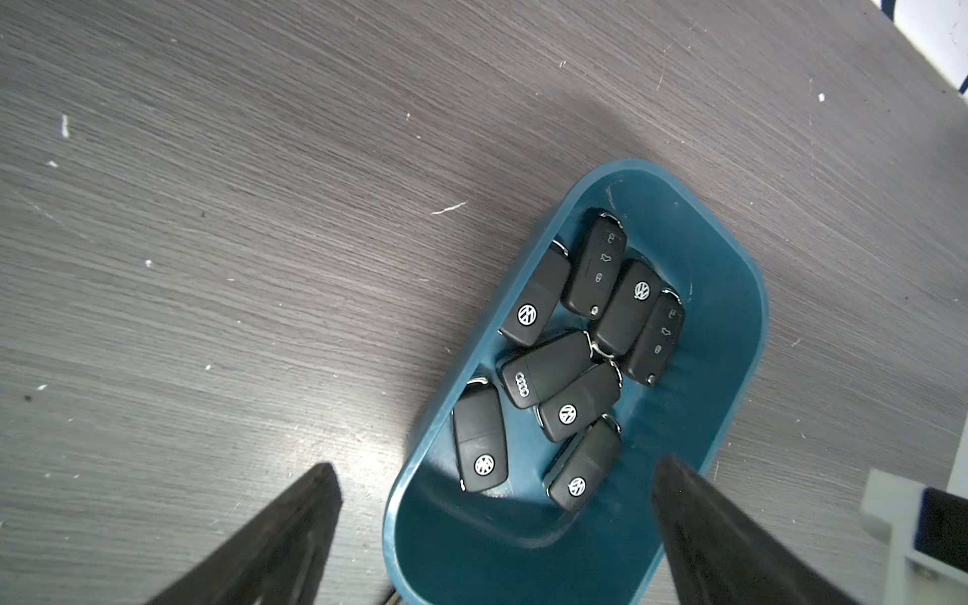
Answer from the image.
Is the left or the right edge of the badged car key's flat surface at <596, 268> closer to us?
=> The left edge.
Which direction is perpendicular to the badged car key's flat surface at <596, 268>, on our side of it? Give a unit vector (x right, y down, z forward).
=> x=0.31, y=0.09, z=-0.95
